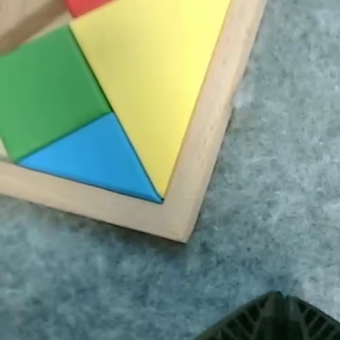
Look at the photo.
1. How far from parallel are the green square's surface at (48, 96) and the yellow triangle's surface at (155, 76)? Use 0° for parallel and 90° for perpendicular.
2 degrees.
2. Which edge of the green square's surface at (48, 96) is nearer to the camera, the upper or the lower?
The lower edge.
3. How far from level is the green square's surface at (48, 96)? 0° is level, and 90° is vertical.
2 degrees.
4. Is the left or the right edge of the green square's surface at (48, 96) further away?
The left edge.
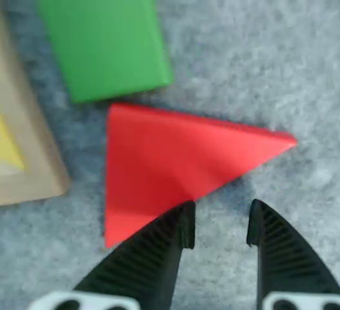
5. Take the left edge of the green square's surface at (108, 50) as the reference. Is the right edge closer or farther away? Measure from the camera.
Closer.
